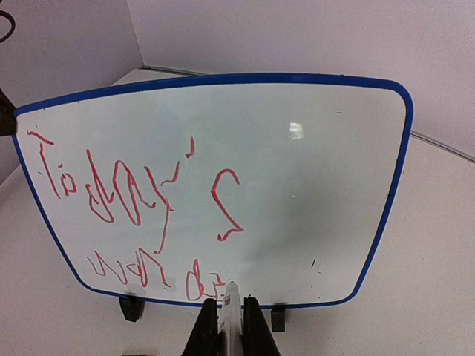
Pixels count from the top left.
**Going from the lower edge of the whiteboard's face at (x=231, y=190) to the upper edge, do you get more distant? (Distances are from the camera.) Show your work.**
Normal (right, down, forward): [-0.06, 0.48, -0.87]
Result: No

